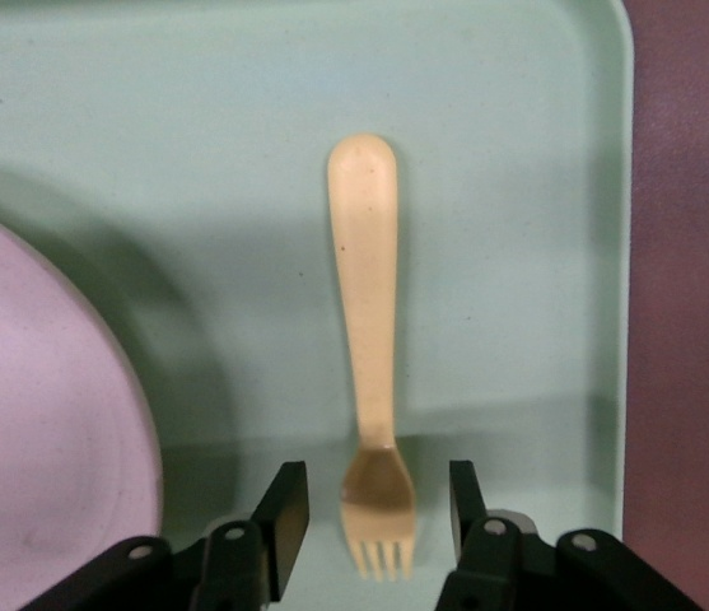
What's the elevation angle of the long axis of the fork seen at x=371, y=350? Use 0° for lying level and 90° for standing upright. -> 1 degree.
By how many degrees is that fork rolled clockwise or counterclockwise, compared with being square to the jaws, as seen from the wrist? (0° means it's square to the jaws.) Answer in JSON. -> {"direction": "counterclockwise", "degrees": 1}
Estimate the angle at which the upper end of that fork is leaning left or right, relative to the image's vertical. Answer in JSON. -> {"direction": "left", "degrees": 3}
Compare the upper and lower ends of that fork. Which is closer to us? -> The upper end.
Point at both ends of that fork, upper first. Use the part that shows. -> x=361, y=134 and x=381, y=580
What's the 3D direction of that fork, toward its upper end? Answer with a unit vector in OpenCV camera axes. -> (-0.05, -0.98, -0.21)
